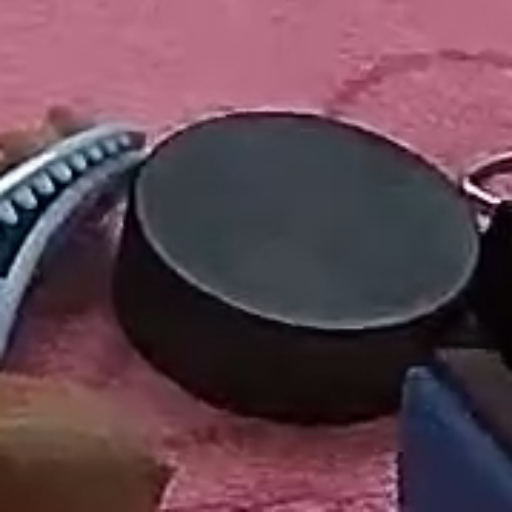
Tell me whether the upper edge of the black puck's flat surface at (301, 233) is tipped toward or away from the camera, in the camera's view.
away from the camera

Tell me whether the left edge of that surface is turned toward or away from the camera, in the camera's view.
toward the camera

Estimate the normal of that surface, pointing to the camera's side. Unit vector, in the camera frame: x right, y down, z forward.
[0.18, -0.74, -0.65]

